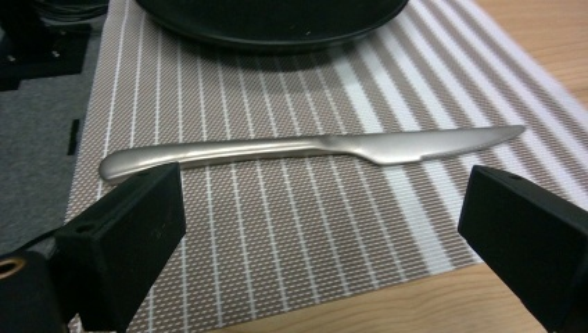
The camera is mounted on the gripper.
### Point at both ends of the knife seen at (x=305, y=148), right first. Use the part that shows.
(x=525, y=140) and (x=97, y=156)

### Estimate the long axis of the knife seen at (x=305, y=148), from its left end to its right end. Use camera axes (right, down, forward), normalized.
x=0.99, y=-0.04, z=0.12

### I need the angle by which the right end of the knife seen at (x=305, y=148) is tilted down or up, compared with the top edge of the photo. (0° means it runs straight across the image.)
up by 2°

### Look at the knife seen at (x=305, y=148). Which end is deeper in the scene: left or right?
the right end

